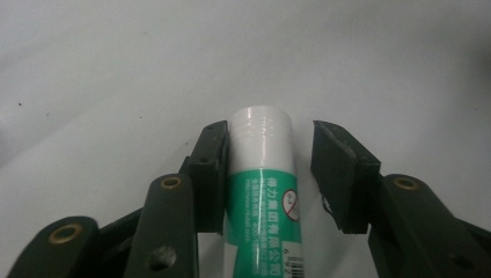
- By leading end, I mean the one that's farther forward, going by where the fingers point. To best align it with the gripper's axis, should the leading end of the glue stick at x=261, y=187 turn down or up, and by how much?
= turn it 42 degrees down
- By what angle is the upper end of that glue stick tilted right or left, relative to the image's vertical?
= 2 degrees left
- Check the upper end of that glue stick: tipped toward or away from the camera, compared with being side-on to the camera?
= away
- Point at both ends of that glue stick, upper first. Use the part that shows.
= x=258, y=106 and x=263, y=277
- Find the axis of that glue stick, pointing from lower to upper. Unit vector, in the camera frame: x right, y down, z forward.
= x=0.01, y=-0.86, z=0.51
